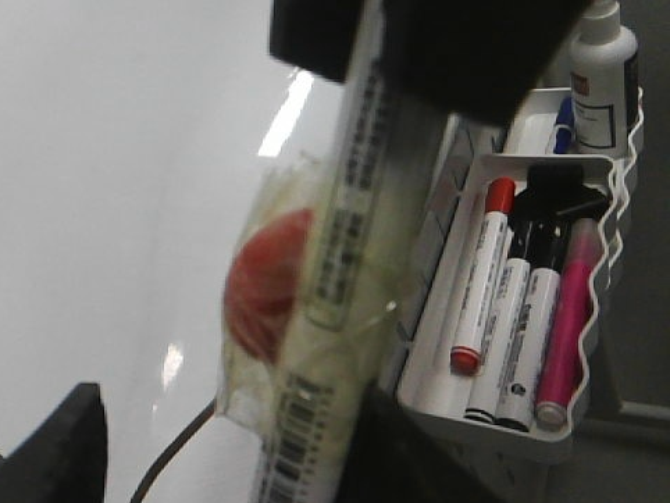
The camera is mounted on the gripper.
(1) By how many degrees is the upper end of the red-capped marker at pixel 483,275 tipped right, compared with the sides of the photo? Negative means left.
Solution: 13
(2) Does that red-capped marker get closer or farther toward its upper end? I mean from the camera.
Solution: Farther.
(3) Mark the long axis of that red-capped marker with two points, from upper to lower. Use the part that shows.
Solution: 506,177 and 460,373
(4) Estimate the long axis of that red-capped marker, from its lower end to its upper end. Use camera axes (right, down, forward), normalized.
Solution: x=0.29, y=-0.77, z=0.57
